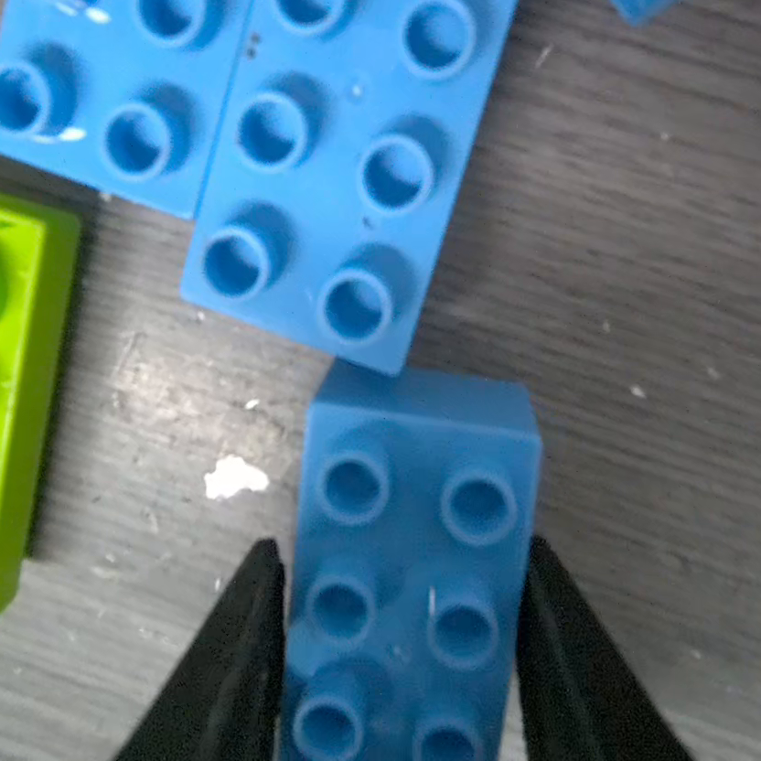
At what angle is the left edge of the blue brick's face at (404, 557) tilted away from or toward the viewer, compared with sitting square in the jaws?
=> 3 degrees away.
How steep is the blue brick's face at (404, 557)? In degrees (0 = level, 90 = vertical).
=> 4 degrees.
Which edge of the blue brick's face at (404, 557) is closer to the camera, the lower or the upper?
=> Upper.
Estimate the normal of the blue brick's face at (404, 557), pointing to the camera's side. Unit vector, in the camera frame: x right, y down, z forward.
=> [-0.08, 0.29, -0.95]
